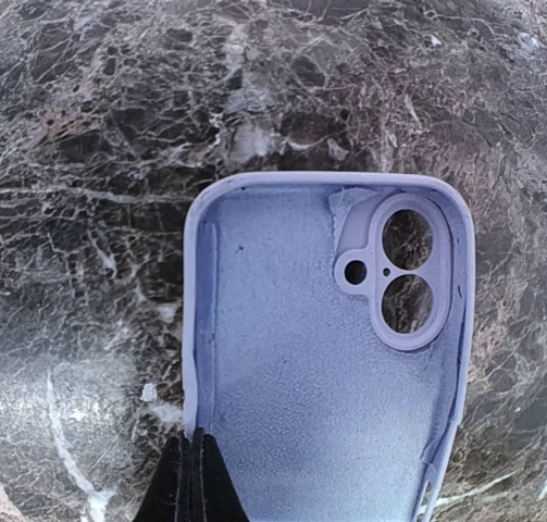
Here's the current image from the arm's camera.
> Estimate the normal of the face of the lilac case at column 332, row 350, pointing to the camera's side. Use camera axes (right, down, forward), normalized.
x=0.17, y=0.04, z=-0.98
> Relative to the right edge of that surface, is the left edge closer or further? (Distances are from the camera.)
closer
